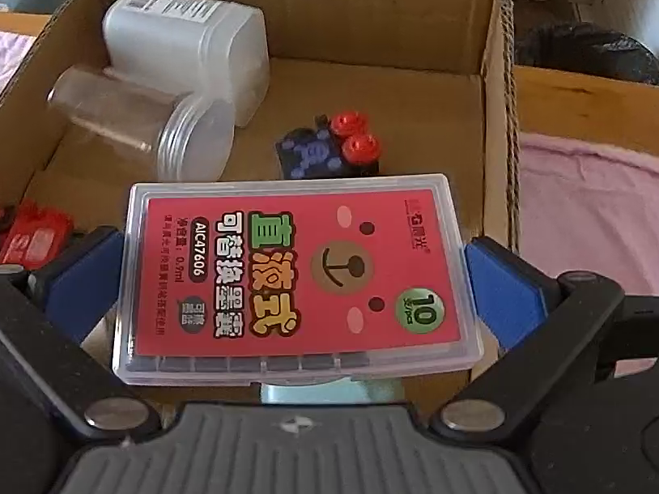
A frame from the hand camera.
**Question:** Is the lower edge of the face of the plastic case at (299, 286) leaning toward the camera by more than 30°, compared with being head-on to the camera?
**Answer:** nope

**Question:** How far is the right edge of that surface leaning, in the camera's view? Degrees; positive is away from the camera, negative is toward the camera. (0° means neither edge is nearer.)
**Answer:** 4

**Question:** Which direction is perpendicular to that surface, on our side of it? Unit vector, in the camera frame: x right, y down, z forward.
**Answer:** x=0.10, y=-0.43, z=-0.90

